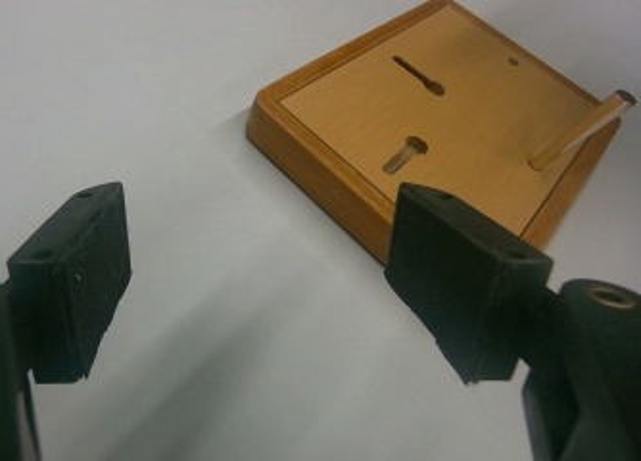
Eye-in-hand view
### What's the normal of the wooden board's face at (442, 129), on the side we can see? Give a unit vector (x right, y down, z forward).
[0.37, -0.50, -0.78]

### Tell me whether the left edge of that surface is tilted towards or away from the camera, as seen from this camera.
Towards

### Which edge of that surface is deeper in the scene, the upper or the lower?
Upper

